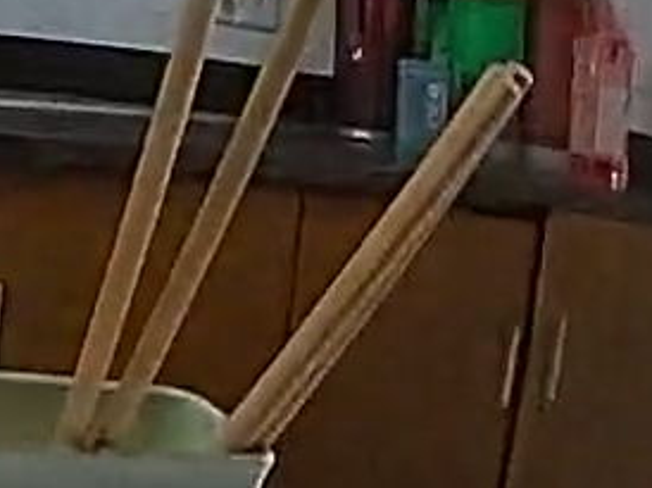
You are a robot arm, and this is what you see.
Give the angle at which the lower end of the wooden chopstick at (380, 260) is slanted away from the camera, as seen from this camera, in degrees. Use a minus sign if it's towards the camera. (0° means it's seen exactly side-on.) 10
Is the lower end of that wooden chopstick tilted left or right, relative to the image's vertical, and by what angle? left by 35°
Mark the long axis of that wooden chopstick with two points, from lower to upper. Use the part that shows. (236, 454) and (514, 61)
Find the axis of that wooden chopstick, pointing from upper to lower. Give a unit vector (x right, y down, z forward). [-0.59, 0.79, 0.19]
